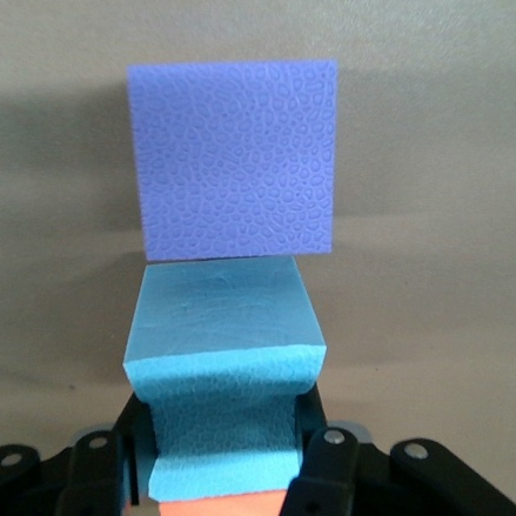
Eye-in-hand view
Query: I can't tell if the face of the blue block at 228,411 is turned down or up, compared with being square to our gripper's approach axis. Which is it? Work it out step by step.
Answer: Normal (right, down, forward): x=0.07, y=0.42, z=-0.90
Fingers: x=-0.01, y=-0.16, z=0.99
Result: down
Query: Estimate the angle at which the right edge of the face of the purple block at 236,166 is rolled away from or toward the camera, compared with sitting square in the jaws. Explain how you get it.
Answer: Normal (right, down, forward): x=0.06, y=0.38, z=-0.92
Line between the fingertips: x=1.00, y=-0.01, z=0.01
Result: 3 degrees away
